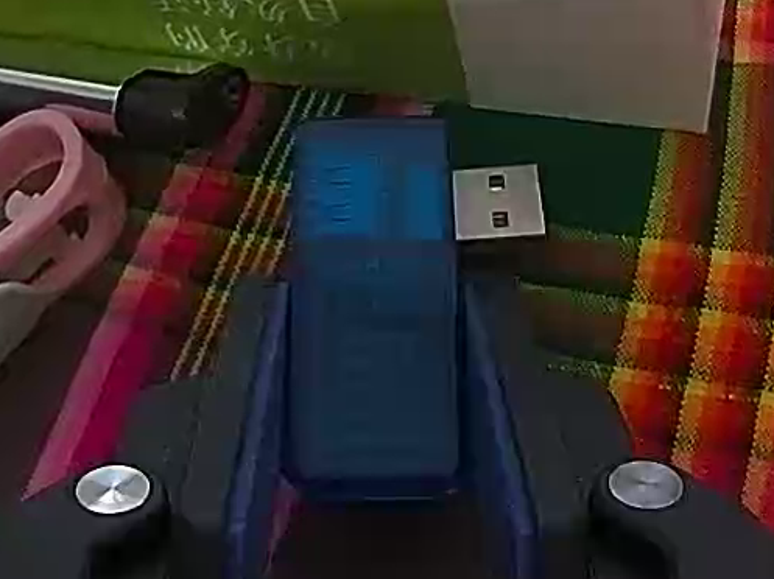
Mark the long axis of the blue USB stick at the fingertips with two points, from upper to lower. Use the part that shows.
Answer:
(373, 120) and (374, 500)
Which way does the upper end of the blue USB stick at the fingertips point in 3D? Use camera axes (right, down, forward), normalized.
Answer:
x=-0.01, y=-0.92, z=0.40
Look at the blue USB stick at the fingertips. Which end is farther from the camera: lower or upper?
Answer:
the upper end
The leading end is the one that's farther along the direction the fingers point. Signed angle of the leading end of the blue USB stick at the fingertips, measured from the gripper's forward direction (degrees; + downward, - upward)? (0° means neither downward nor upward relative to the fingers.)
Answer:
-38
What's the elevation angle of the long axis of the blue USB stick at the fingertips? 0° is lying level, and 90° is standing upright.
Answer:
2 deg
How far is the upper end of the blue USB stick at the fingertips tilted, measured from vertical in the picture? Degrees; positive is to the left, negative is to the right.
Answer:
0
